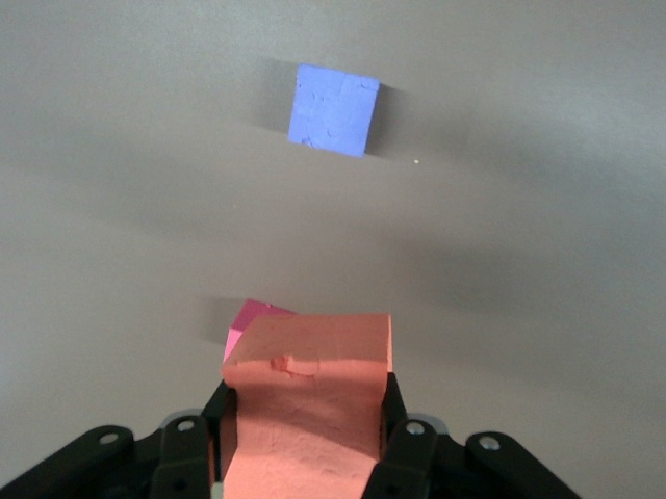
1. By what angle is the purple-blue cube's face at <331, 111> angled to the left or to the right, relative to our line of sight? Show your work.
Normal (right, down, forward): (-0.08, 0.38, -0.92)
Result: 5° left
